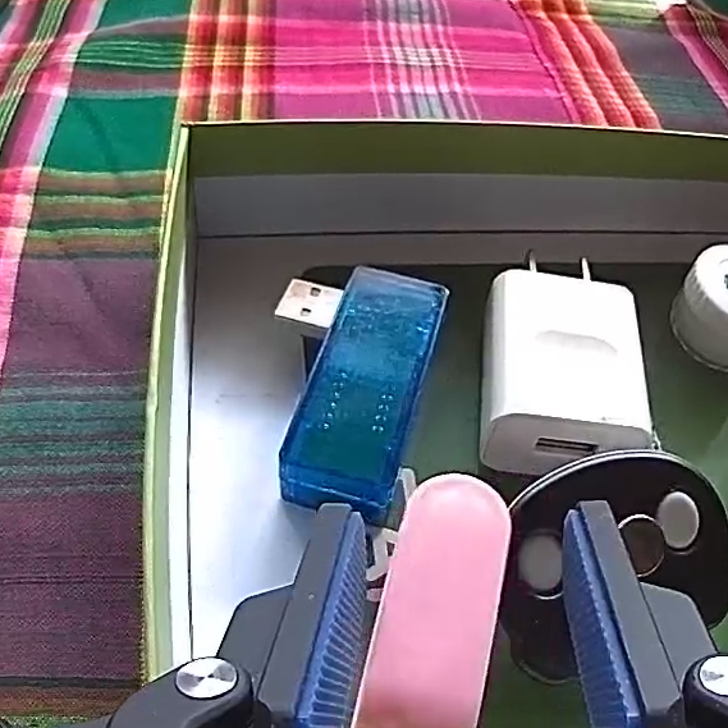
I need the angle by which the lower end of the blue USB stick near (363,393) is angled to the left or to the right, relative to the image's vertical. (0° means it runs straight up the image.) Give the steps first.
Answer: Ends: lower (324,515); upper (403,272)
Result: 18° to the left
